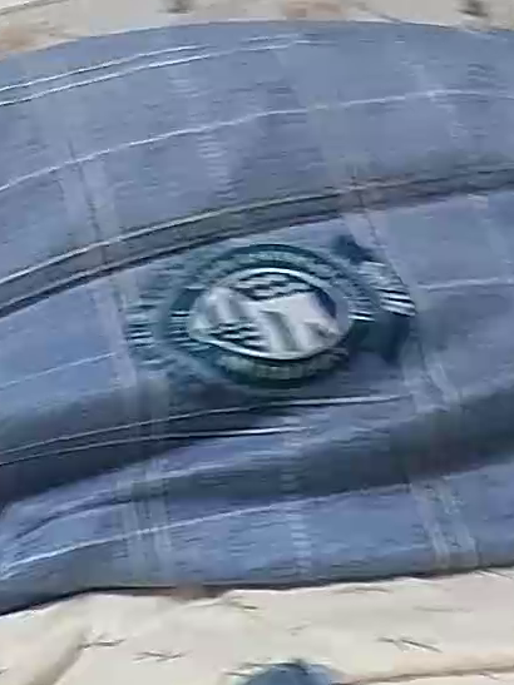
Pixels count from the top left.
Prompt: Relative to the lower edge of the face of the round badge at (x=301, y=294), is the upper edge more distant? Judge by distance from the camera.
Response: Yep.

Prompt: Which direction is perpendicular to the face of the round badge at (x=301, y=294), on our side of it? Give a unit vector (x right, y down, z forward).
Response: (0.01, -0.63, -0.78)

